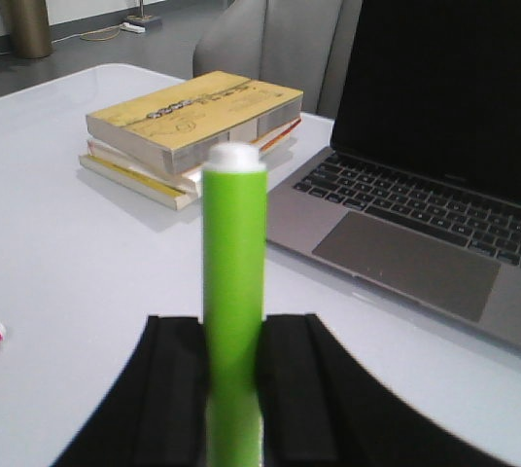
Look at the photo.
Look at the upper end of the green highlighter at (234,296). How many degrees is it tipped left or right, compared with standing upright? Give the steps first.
Ends: upper (238,143); lower (230,466)
Axis, lower to upper (right, down, forward): x=0.04, y=-0.96, z=-0.29
Up: x=0.04, y=-0.79, z=-0.61
Result: 1° right.
